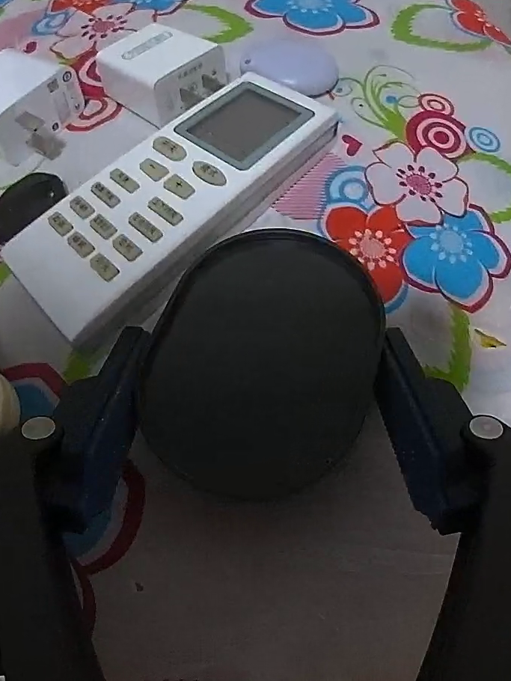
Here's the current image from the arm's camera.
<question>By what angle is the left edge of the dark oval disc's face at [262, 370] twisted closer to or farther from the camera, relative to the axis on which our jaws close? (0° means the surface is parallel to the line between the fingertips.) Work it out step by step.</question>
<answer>Normal (right, down, forward): [-0.07, -0.42, -0.90]
Line between the fingertips: [1.00, 0.00, -0.01]
Result: 4 degrees farther</answer>
